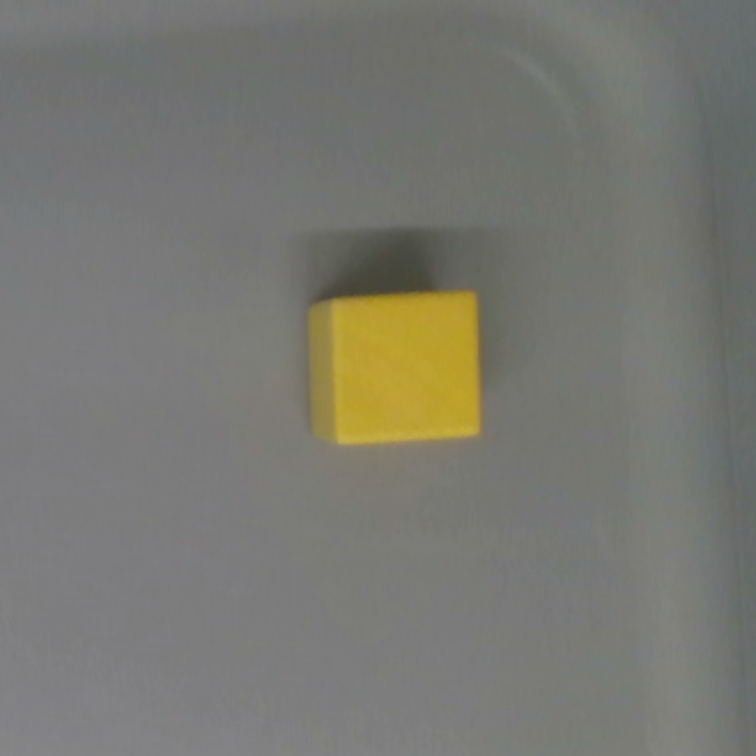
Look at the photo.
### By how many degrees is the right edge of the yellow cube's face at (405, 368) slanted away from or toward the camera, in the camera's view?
13° away.

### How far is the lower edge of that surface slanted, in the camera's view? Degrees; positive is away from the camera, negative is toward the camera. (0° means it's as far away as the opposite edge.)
-1

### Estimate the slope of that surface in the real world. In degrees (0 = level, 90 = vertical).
1°.

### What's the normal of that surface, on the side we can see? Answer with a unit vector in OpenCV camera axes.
[0.21, 0.00, -0.98]

